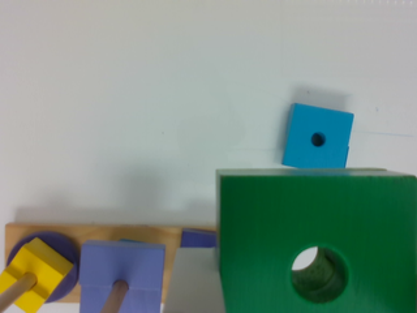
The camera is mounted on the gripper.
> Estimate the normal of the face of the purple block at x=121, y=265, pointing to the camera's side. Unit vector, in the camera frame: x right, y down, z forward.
[0.06, -0.02, -1.00]
